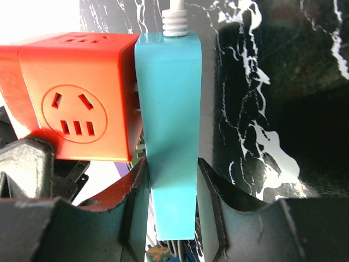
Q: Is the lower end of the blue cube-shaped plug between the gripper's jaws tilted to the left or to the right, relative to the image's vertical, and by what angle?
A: to the right by 3°
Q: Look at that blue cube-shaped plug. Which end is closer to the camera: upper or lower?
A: the upper end
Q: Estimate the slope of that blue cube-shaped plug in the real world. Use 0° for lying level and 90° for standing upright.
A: 0°
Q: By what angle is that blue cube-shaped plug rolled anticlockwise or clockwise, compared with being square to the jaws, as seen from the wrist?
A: anticlockwise by 1°
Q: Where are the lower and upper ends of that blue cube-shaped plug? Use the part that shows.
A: (176, 239) and (166, 32)
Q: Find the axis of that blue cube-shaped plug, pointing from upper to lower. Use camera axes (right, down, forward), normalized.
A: x=0.03, y=0.82, z=0.57
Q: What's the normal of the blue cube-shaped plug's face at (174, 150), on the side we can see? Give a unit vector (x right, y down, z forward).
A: x=0.06, y=0.57, z=-0.82
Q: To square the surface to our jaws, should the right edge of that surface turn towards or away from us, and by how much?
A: turn it towards us by 4°
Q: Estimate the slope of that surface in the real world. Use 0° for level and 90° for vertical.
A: 64°
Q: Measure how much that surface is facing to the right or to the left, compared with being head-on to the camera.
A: to the right by 4°
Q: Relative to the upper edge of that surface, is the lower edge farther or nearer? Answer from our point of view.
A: farther
